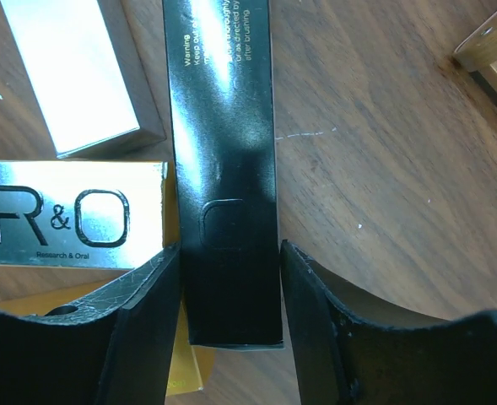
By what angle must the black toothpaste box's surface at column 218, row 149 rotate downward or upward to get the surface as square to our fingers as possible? turn it 43° down
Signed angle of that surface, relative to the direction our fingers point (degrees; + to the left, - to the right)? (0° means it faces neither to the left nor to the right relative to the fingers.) 4
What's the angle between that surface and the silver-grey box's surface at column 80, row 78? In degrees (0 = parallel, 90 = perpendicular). 1°
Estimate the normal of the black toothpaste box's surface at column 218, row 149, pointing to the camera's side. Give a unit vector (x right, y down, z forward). x=-0.01, y=0.10, z=-0.99
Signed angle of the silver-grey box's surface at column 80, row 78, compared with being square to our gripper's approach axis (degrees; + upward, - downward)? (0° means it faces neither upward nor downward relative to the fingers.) 43
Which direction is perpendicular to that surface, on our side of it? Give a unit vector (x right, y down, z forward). x=0.00, y=0.11, z=-0.99
